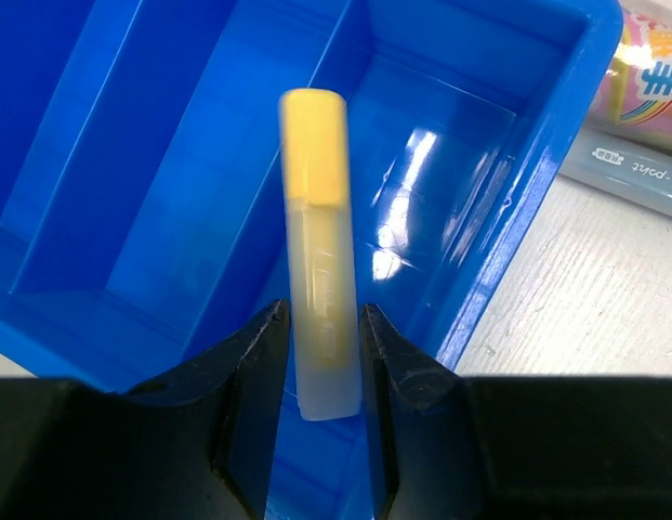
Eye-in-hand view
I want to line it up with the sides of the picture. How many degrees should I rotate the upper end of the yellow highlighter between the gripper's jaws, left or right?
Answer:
turn it 3 deg right
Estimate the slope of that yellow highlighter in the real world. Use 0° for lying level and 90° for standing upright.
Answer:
5 deg
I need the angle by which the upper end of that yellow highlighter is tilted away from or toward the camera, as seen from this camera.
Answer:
5 deg toward
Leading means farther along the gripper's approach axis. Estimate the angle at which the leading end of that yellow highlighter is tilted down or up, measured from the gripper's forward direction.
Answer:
45 deg up
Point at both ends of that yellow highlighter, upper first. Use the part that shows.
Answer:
(313,88) and (330,420)
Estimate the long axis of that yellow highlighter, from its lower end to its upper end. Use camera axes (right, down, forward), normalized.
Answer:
[-0.05, -0.99, -0.09]
